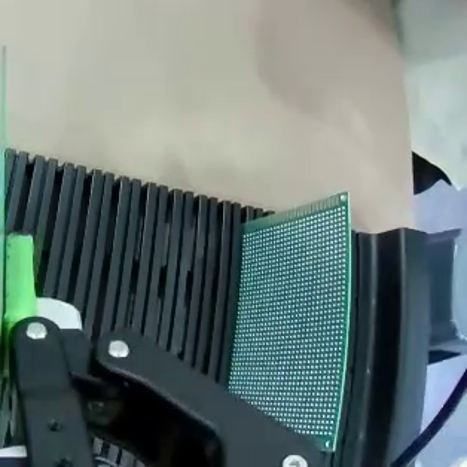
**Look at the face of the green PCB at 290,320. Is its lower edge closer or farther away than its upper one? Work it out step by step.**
Normal (right, down, forward): [-0.71, -0.23, -0.66]
Result: Closer

